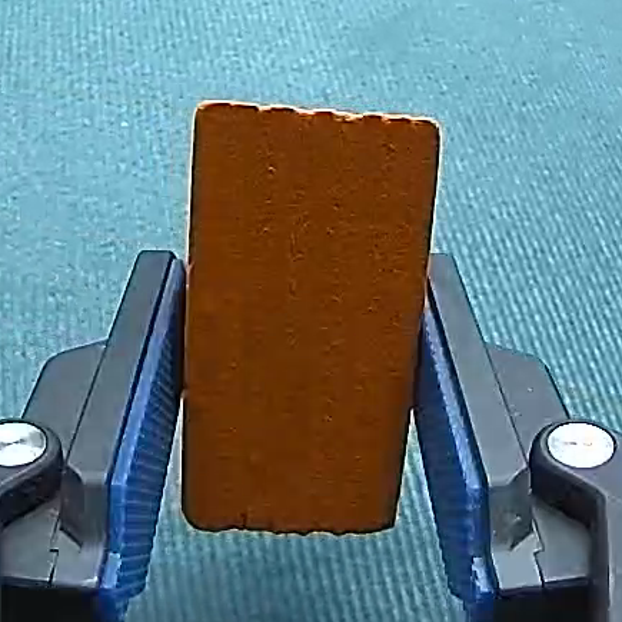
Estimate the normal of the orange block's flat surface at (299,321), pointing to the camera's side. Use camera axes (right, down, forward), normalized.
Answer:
[0.05, 0.33, -0.94]
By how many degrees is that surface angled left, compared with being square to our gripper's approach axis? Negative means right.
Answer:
0
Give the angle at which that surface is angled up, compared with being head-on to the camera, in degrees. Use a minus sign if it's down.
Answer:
-20
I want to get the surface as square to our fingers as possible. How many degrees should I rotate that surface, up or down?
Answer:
Turn it down by 13 degrees
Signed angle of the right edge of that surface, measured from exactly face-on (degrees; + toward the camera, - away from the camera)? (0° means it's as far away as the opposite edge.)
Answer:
-2
